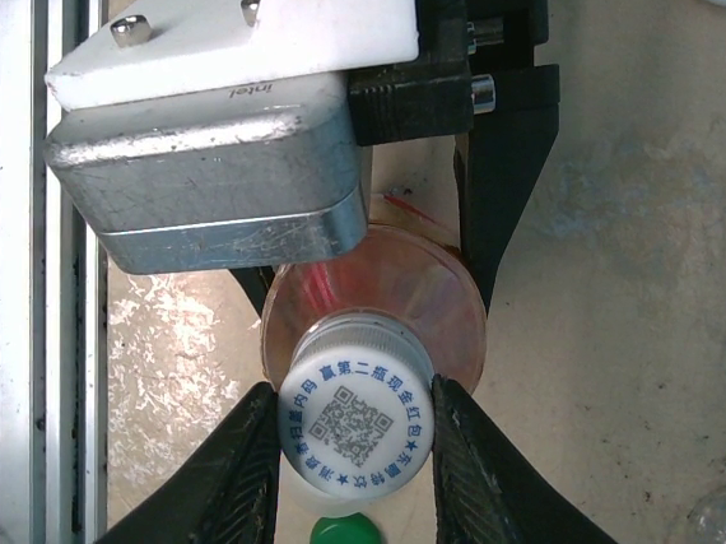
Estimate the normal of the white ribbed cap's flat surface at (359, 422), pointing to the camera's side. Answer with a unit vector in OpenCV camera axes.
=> x=-0.06, y=0.24, z=-0.97
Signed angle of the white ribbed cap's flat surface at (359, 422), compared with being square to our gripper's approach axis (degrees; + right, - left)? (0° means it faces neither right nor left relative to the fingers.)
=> -4
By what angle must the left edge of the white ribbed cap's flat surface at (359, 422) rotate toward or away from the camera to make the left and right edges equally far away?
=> turn it 4° toward the camera
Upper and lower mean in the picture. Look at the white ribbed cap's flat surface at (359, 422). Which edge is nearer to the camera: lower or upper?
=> the upper edge
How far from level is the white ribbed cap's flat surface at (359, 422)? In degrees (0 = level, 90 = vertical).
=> 8°
